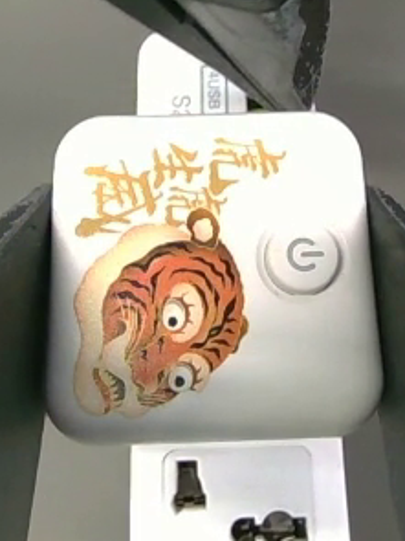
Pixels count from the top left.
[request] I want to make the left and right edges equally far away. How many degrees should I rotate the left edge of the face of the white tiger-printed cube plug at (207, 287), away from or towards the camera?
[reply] Turn it 1° away from the camera.
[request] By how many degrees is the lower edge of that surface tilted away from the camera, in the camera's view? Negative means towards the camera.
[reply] -7
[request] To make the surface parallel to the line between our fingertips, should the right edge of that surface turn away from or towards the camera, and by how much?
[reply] Turn it 2° towards the camera.
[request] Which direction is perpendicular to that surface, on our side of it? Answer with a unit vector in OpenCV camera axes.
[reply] x=0.02, y=-0.15, z=-0.99
